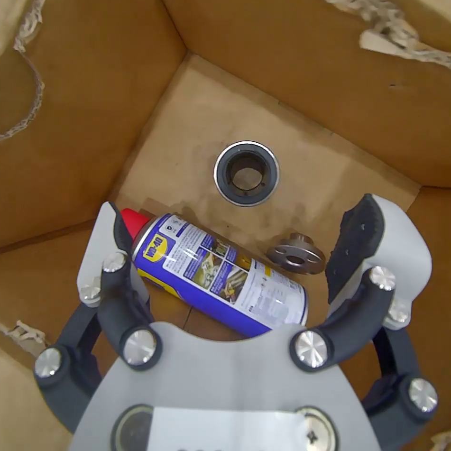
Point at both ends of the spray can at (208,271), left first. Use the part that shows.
(118,215) and (303,328)
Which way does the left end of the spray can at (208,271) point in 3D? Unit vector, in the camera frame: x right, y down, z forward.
(-0.86, -0.52, 0.02)
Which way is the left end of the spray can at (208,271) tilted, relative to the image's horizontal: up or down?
Up.
